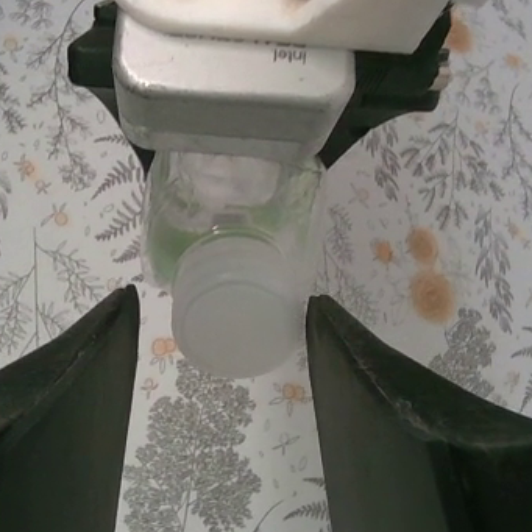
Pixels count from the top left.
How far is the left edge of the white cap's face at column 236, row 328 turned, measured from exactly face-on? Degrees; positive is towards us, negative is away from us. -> 2
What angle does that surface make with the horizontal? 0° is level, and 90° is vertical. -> 44 deg
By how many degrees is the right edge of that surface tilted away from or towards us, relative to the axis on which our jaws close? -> 2 deg away from us
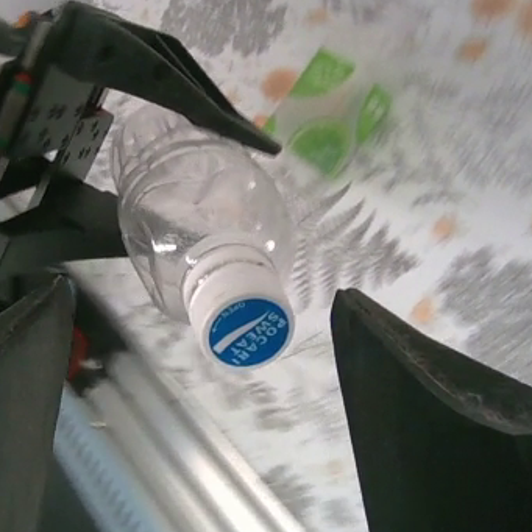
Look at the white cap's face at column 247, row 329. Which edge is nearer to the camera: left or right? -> The left edge
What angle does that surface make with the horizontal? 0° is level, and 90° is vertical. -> 61 deg
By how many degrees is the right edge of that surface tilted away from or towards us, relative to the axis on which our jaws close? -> 11 deg away from us
